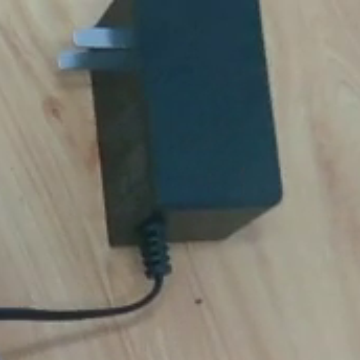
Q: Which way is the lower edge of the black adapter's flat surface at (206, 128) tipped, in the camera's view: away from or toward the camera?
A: toward
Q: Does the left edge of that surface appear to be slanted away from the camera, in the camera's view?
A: nope
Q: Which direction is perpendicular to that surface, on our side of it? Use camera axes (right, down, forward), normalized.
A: x=0.47, y=-0.37, z=-0.80
